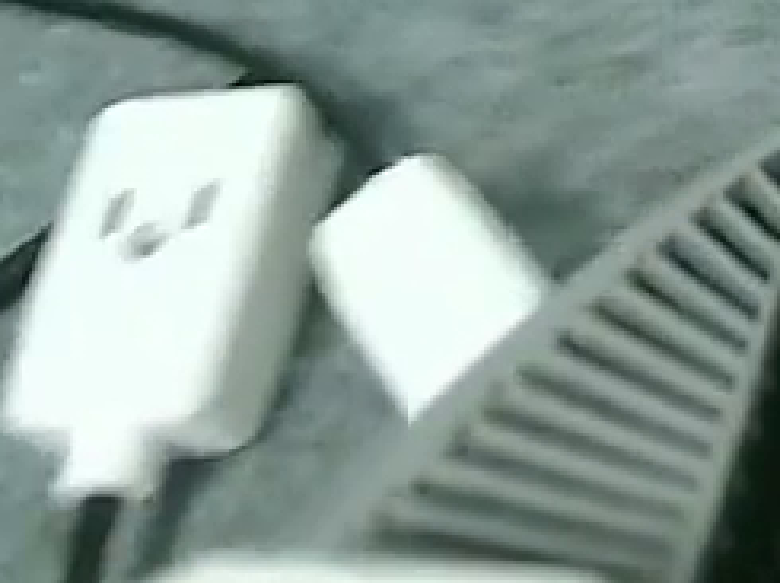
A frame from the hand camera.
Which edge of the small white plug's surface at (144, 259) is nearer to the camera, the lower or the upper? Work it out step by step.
Normal (right, down, forward): [-0.34, -0.40, -0.85]
Result: the lower edge
